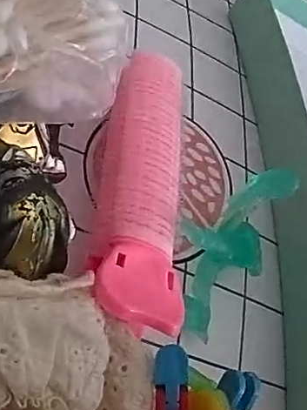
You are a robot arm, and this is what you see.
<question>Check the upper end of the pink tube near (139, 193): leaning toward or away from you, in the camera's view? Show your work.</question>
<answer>Ends: upper (147, 52); lower (123, 333)
Axis, lower to upper (right, down, forward): (0.08, -0.82, 0.57)
Result: away from me</answer>
